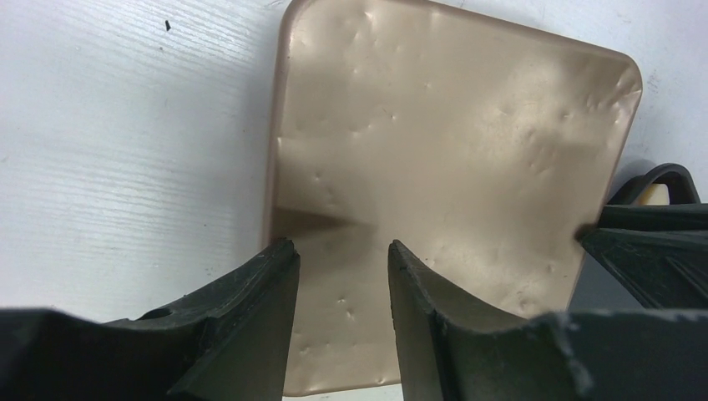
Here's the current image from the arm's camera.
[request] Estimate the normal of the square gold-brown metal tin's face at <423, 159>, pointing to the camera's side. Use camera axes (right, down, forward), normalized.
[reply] x=0.31, y=0.26, z=-0.91
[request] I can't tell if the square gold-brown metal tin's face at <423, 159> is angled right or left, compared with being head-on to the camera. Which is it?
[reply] Right.
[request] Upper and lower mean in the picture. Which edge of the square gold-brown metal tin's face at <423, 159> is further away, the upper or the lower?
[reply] The lower edge.
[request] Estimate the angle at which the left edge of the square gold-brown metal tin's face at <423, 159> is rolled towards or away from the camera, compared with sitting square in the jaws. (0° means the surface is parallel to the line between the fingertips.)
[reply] Towards the camera by 19°.
